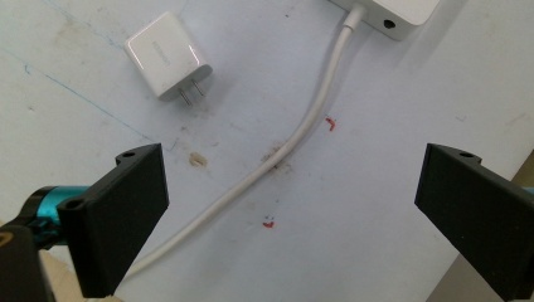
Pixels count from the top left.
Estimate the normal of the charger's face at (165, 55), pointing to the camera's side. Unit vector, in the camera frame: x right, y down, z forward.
[-0.06, 0.02, -1.00]
